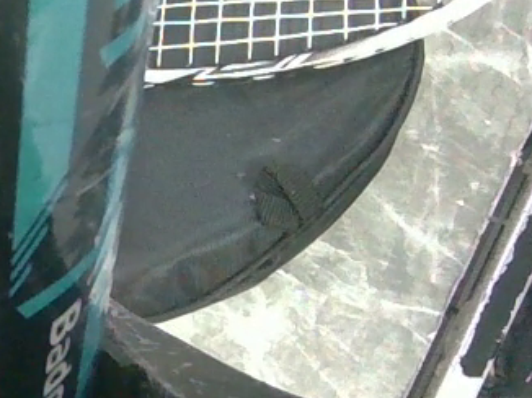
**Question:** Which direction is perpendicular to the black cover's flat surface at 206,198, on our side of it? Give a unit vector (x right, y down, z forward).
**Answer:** [0.05, -0.17, -0.98]

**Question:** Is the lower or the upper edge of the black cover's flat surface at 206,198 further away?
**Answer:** Upper

